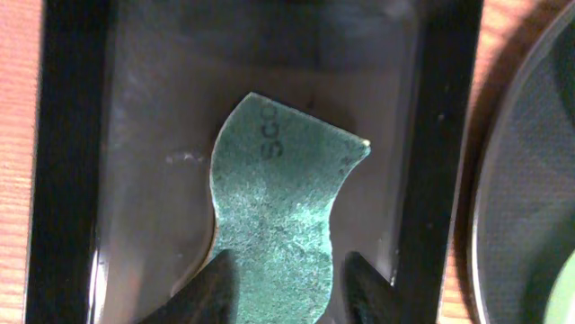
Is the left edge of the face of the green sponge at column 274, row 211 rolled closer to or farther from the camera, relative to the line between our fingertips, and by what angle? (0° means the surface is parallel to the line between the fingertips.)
2 degrees closer to the camera.
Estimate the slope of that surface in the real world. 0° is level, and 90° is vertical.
7 degrees.
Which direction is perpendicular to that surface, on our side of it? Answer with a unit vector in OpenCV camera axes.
(0.03, 0.05, -1.00)
